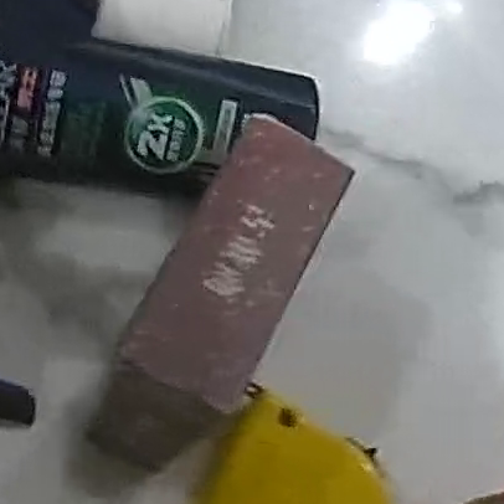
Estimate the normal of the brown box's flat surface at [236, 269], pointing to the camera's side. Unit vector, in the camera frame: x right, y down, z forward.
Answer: (0.26, -0.32, -0.91)
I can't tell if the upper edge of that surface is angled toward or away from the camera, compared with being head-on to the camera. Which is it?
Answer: Away from the camera.
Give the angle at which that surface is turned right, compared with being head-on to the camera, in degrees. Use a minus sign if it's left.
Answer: 15
